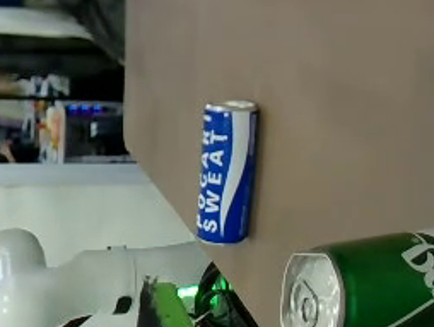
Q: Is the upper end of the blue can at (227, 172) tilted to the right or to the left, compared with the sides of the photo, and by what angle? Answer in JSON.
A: {"direction": "right", "degrees": 4}
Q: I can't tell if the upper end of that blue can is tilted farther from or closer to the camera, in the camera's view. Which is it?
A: closer
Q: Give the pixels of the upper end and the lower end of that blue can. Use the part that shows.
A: (231, 100) and (221, 244)
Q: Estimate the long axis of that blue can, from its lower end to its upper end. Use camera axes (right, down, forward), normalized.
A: (0.06, -0.99, -0.16)
